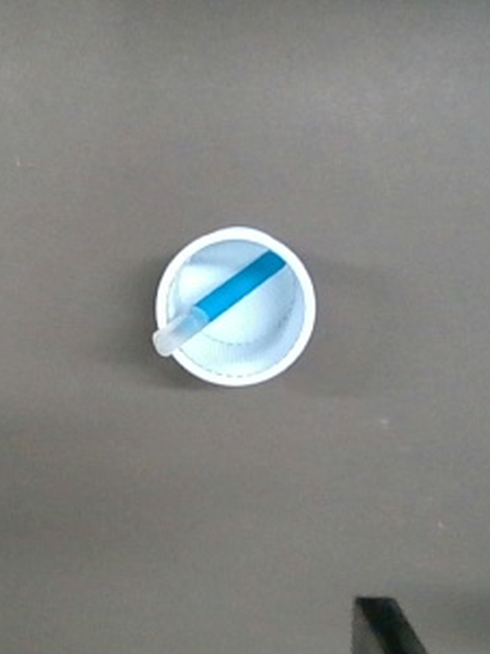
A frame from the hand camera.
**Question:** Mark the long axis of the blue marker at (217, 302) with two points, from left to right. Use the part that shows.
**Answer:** (156, 348) and (280, 255)

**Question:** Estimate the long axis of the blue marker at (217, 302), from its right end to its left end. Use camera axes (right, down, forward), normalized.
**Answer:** x=-0.53, y=0.43, z=-0.73

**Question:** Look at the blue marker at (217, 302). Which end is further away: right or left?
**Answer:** right

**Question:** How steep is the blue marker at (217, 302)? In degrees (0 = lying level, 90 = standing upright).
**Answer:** 52°

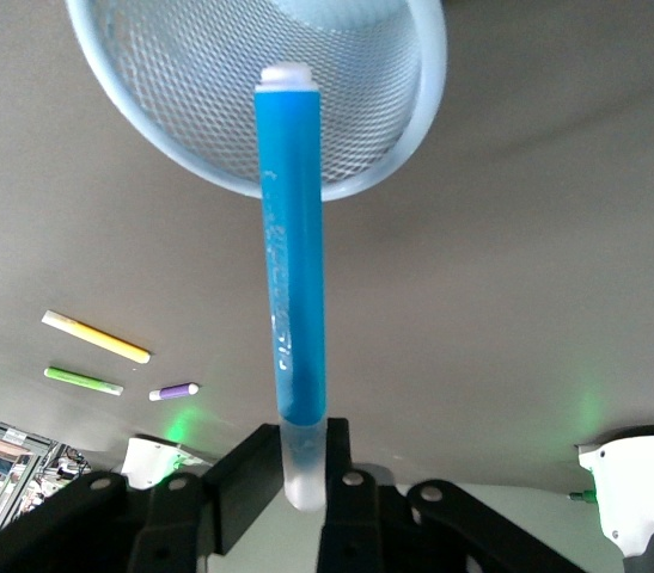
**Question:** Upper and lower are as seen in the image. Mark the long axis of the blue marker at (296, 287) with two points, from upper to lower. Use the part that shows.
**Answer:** (286, 63) and (306, 510)

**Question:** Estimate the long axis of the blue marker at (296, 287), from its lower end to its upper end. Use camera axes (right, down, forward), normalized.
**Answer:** x=-0.01, y=-0.88, z=-0.48

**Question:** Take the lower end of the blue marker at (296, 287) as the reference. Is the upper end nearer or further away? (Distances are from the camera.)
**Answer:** nearer

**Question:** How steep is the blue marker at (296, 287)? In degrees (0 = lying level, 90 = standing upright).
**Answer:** 27°

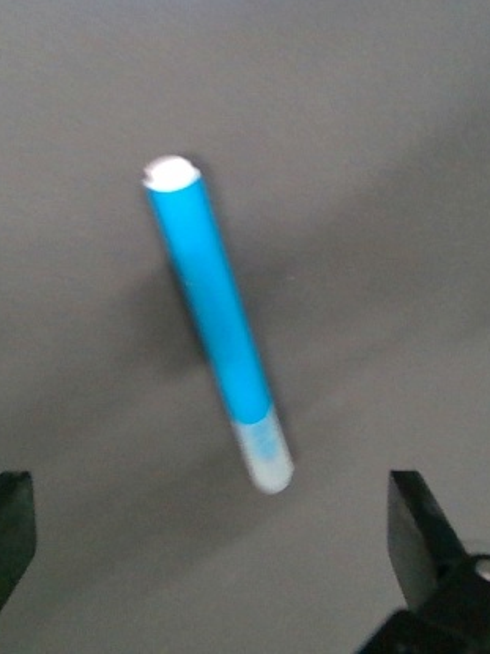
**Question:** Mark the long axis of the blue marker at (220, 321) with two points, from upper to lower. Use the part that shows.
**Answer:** (165, 156) and (277, 492)

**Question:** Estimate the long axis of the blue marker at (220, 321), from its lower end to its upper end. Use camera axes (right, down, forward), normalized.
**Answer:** x=-0.24, y=-0.78, z=-0.57

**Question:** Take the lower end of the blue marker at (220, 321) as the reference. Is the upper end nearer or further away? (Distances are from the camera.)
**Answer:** nearer

